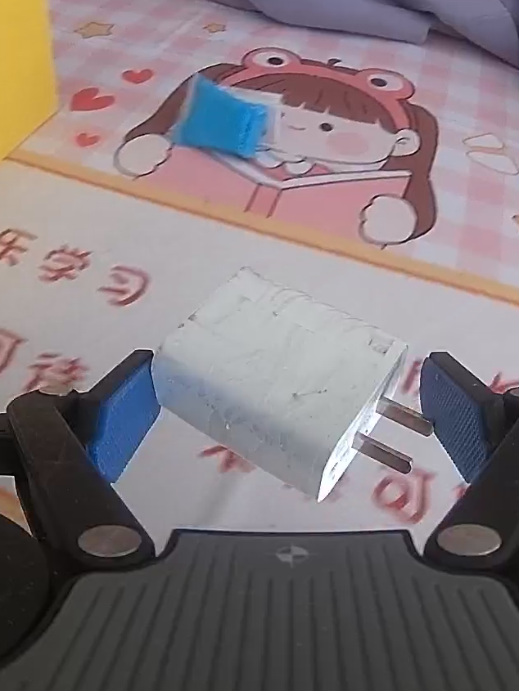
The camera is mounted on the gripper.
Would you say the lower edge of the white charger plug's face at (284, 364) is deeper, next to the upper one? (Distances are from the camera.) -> nope
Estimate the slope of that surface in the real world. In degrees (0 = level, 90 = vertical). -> 5 degrees
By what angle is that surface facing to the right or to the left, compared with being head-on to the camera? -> 0 degrees
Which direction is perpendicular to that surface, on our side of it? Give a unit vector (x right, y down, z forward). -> (-0.02, -0.59, -0.81)
